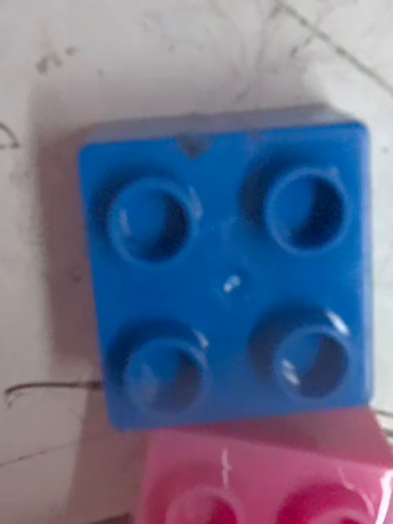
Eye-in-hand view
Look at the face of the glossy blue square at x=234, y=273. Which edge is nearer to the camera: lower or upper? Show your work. Normal (right, down, forward): [-0.01, 0.28, -0.96]
Result: upper
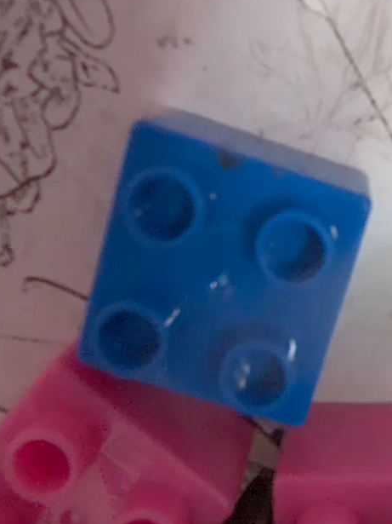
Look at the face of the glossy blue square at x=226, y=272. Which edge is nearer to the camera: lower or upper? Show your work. Normal (right, down, forward): [-0.24, 0.26, -0.93]
Result: upper
